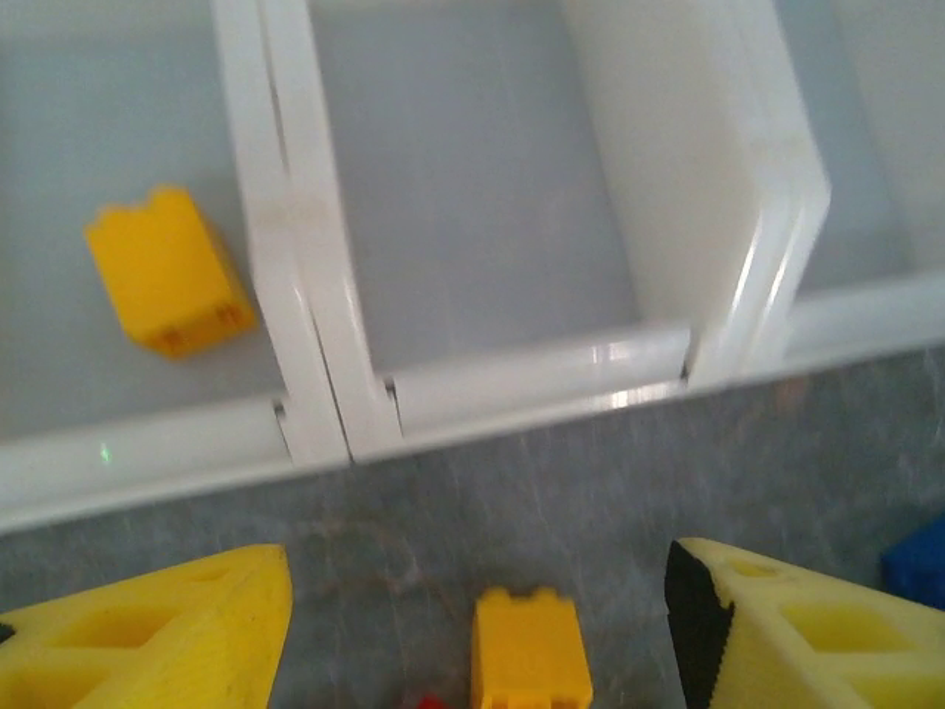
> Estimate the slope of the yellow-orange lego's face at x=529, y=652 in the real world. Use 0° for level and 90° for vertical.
41°
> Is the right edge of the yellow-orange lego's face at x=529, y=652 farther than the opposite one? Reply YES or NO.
YES
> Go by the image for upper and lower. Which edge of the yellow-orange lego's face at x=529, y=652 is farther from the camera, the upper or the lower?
upper
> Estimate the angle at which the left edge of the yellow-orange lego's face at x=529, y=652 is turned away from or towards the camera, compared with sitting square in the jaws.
towards by 9°
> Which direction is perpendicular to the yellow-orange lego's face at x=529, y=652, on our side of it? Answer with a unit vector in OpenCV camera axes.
(0.14, -0.77, -0.63)
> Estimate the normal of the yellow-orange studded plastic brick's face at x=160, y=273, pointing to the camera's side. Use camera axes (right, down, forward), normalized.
(0.15, -0.18, -0.97)
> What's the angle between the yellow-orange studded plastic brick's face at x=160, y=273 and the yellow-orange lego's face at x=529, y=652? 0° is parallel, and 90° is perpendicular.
40°
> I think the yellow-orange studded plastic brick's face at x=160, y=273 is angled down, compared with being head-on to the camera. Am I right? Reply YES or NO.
NO
